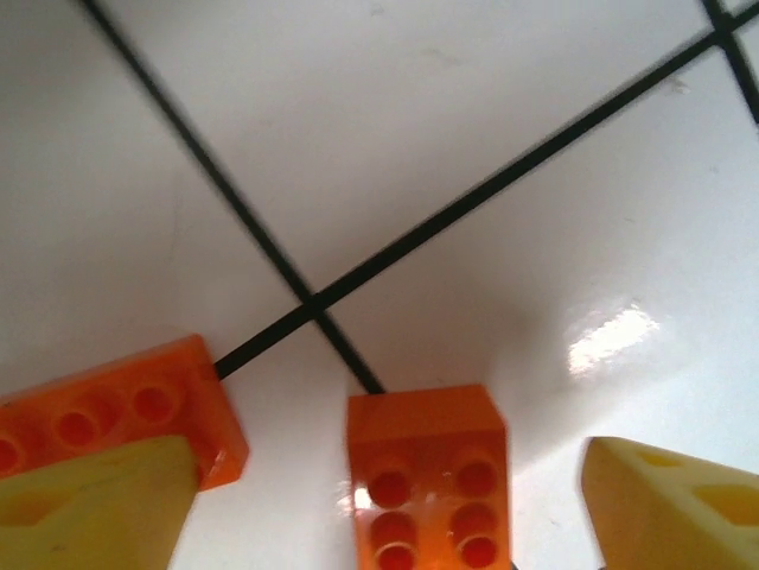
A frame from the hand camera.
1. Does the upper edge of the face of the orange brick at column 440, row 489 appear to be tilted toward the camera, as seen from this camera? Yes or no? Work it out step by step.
Normal (right, down, forward): (0.03, 0.18, -0.98)
Result: Yes
